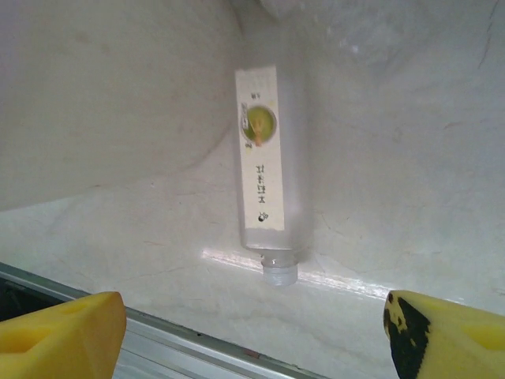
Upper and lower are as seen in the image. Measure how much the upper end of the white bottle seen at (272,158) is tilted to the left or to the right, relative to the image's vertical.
To the left by 1°.
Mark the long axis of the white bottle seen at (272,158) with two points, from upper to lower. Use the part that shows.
(270,22) and (273,285)
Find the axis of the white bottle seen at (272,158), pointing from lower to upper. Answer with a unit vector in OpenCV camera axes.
x=-0.01, y=-1.00, z=-0.07
